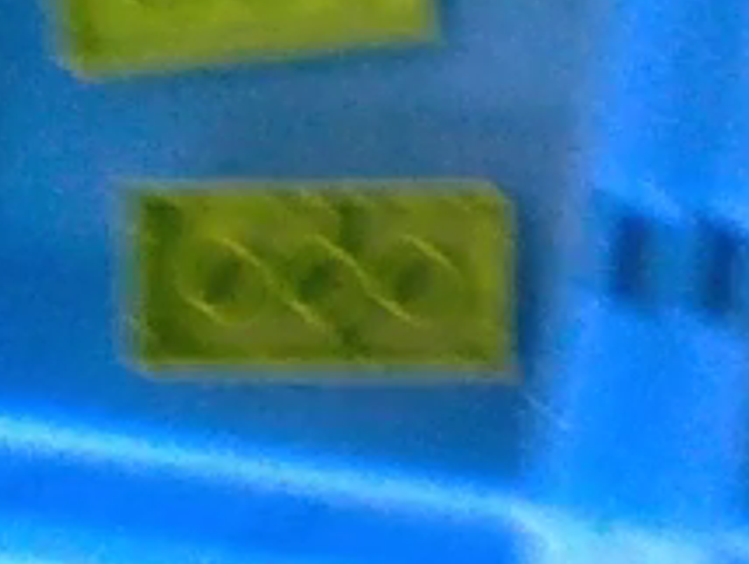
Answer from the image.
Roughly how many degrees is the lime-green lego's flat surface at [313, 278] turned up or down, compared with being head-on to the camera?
up by 4 deg
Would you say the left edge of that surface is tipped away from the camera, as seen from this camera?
yes
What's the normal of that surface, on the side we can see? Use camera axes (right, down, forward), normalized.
x=-0.24, y=-0.07, z=-0.97
